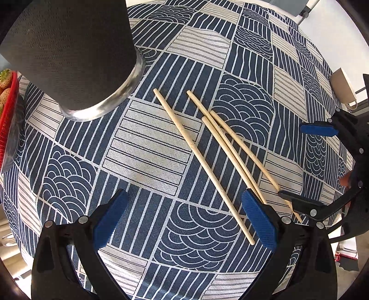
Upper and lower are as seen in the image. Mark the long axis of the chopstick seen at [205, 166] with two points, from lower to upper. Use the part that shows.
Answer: [253, 244] and [154, 88]
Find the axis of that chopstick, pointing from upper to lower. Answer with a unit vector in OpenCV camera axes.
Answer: x=0.54, y=0.84, z=-0.06
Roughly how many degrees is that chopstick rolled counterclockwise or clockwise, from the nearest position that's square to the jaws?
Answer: 35 degrees CCW
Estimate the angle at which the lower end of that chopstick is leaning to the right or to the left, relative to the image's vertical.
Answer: 32 degrees right
